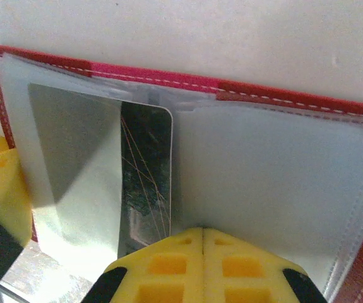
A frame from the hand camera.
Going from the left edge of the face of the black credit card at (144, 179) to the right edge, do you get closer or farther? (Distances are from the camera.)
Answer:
closer
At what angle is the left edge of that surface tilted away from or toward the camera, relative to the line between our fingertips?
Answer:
away by 17 degrees
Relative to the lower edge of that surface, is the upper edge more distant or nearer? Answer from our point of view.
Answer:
nearer
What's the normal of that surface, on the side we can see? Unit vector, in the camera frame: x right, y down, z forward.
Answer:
(-0.37, 0.39, -0.84)
